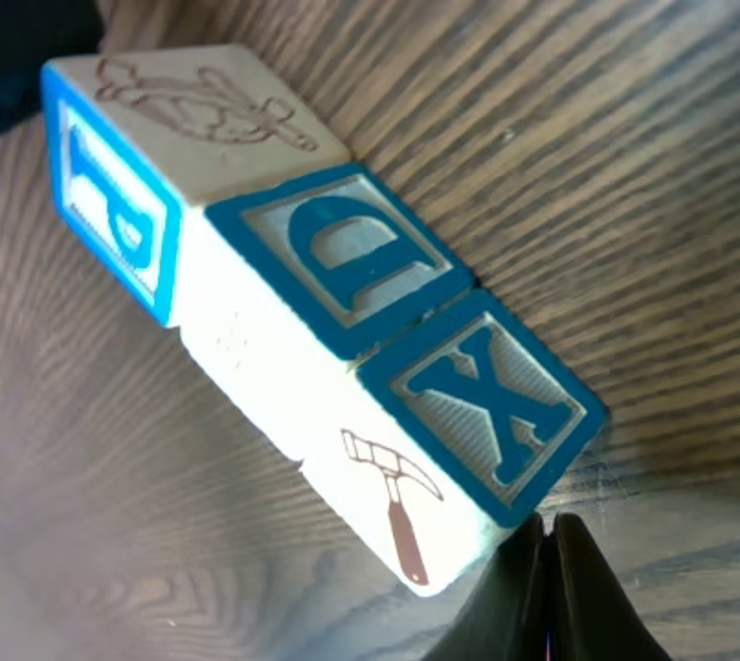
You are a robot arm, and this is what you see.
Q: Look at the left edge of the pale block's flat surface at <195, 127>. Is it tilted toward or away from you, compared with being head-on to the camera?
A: toward
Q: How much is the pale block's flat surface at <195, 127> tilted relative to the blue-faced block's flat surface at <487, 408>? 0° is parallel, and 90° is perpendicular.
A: 0°
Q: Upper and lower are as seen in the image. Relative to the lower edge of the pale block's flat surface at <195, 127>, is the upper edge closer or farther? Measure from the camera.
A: farther
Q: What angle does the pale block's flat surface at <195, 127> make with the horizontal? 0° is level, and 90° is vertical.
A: 90°
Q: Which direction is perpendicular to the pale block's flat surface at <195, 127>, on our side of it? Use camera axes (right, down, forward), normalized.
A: x=0.29, y=-0.56, z=-0.77
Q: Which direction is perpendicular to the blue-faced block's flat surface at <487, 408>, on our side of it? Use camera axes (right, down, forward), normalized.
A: x=0.30, y=-0.56, z=-0.77
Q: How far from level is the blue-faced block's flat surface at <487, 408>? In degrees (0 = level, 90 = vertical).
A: 90°
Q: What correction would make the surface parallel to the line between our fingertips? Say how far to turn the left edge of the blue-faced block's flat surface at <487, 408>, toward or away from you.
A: turn it away from me by 30°
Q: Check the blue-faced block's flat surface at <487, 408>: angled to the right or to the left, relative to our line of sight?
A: right
